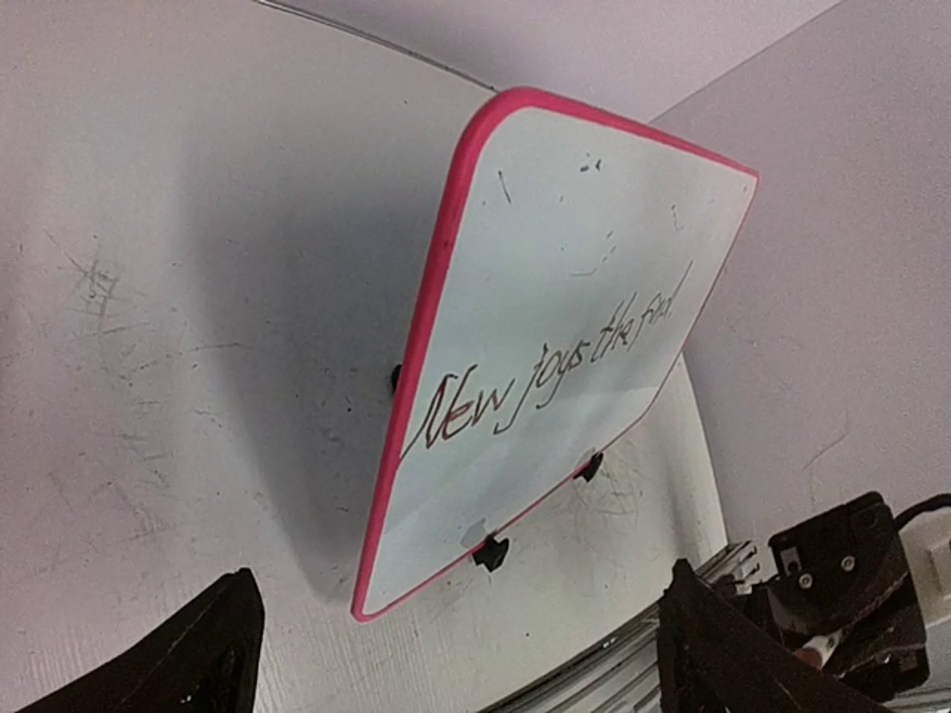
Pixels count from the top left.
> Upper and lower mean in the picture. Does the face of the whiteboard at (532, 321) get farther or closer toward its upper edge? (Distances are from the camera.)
closer
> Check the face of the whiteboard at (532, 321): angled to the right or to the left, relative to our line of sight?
right
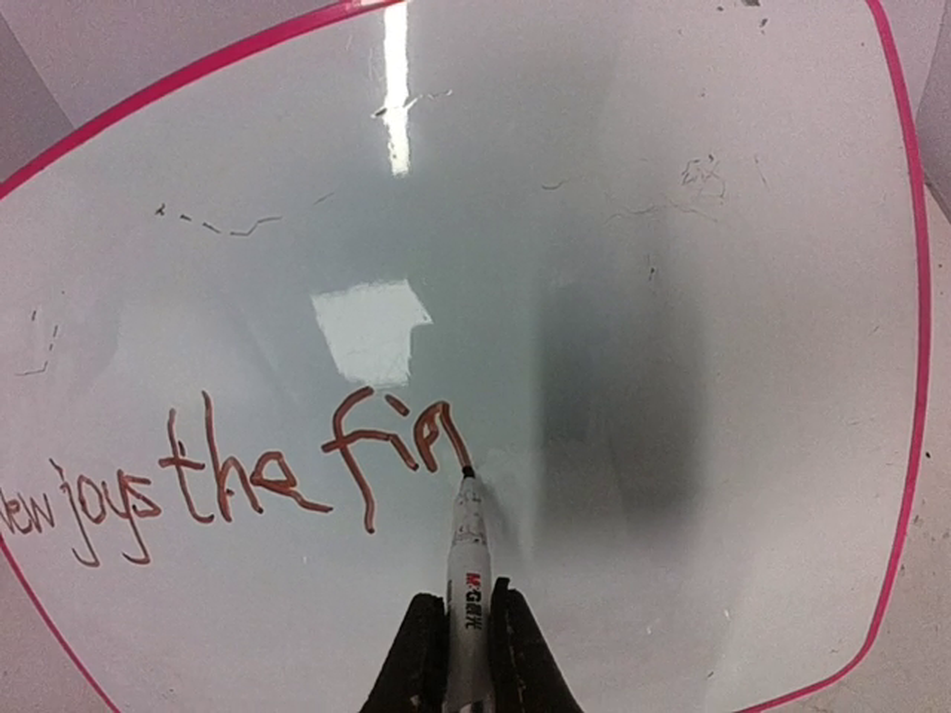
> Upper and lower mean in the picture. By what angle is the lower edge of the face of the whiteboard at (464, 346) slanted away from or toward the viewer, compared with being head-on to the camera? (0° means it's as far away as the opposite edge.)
away by 15 degrees
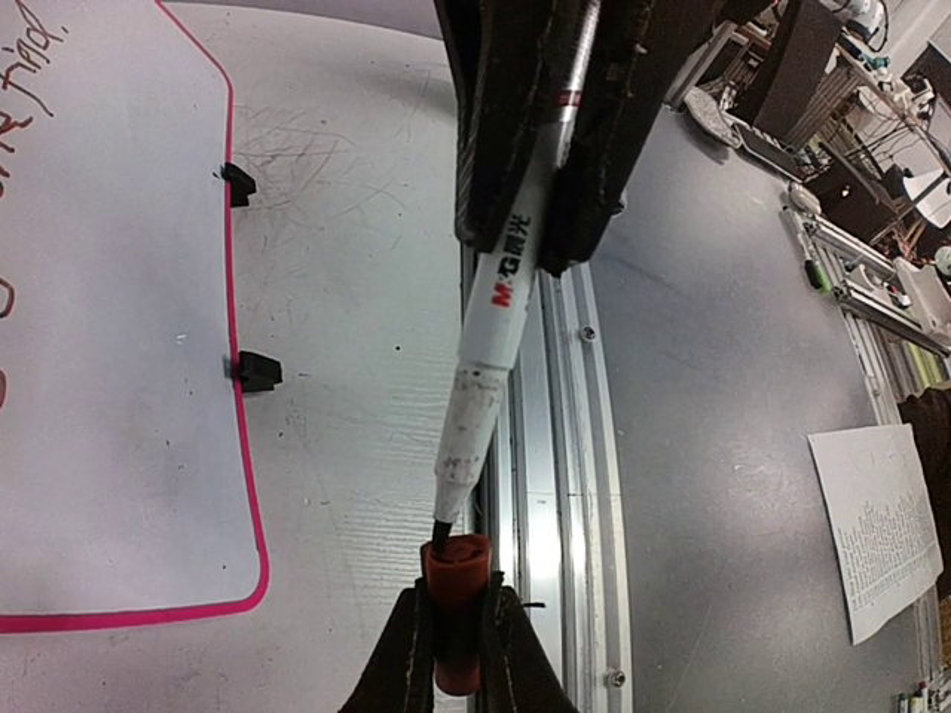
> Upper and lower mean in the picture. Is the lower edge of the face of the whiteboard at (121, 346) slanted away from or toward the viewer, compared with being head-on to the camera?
toward
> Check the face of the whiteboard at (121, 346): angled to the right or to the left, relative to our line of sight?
right
